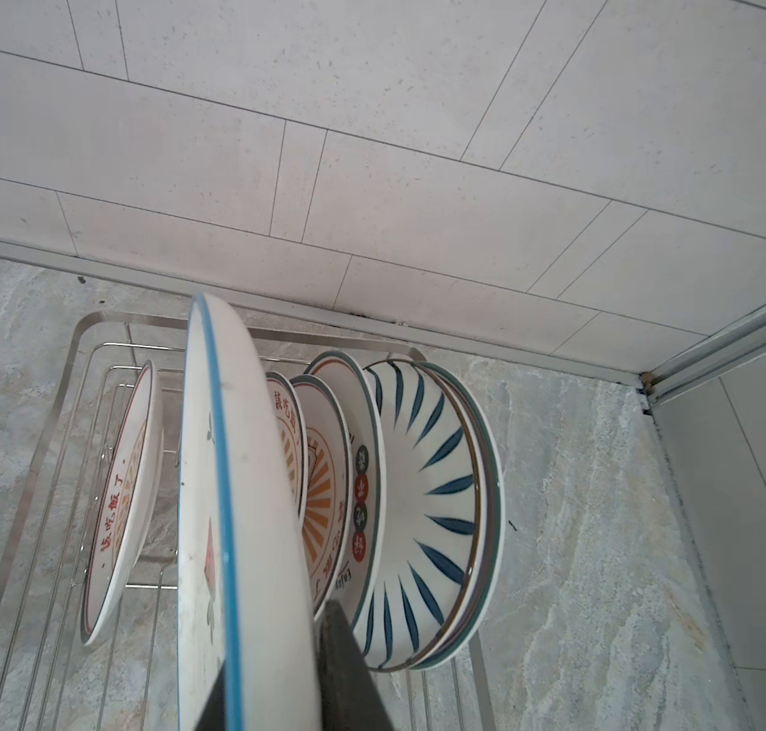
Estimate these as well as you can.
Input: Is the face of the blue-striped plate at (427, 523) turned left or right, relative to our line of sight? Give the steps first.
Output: Normal (right, down, forward): x=-0.79, y=-0.27, z=-0.55
Result: Left.
